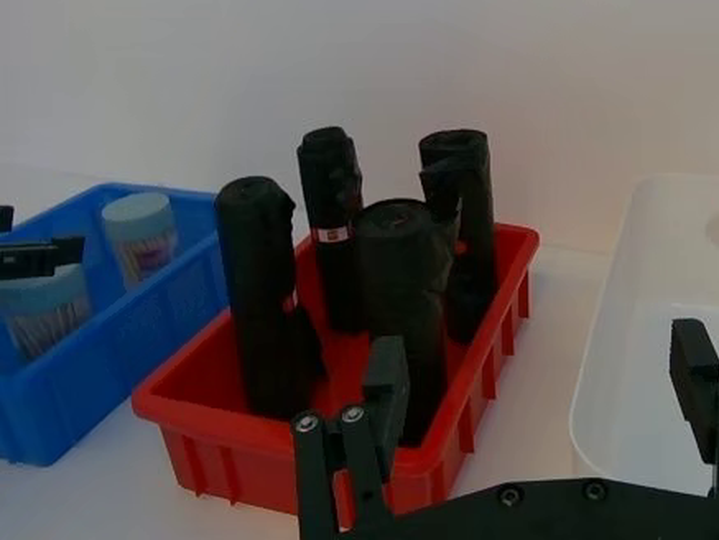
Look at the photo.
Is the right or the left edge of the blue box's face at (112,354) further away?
Right
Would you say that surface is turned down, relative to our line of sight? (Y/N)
Y
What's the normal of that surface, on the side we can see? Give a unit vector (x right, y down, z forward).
(0.89, 0.21, -0.41)
